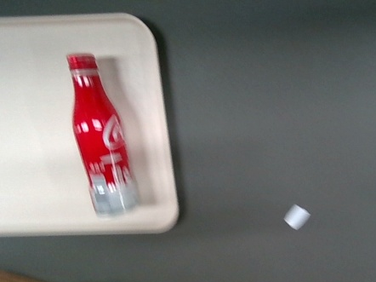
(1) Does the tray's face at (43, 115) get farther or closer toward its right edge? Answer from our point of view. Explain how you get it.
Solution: Normal (right, down, forward): (-0.27, 0.17, -0.95)
Result: Closer.
